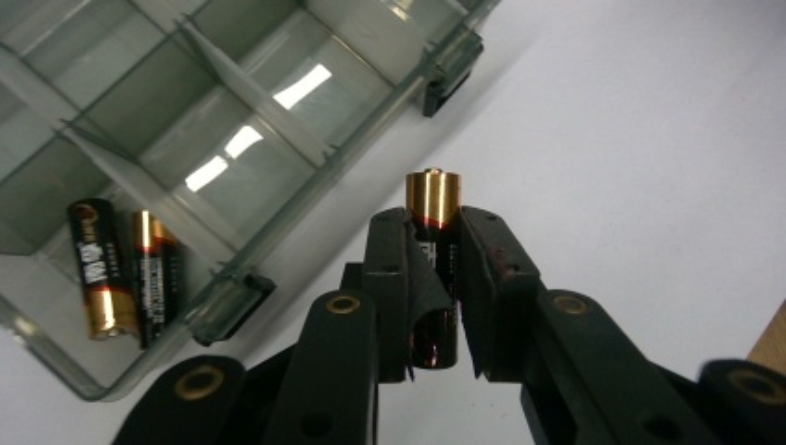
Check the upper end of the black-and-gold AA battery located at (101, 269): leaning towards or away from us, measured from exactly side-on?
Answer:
away
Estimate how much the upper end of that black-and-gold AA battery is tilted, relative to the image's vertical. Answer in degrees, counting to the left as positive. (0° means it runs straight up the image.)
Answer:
11
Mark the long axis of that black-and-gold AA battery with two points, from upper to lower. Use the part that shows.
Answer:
(87, 200) and (115, 338)
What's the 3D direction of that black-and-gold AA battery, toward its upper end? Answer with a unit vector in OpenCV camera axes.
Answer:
x=-0.36, y=-0.90, z=0.23
